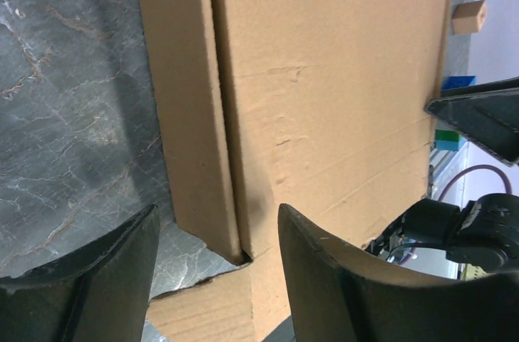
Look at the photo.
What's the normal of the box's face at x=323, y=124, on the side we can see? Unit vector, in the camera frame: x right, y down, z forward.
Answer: [0.73, 0.17, -0.66]
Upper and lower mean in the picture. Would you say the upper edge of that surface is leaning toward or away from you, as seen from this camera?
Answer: toward me
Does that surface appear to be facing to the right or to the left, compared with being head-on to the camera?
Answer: to the right
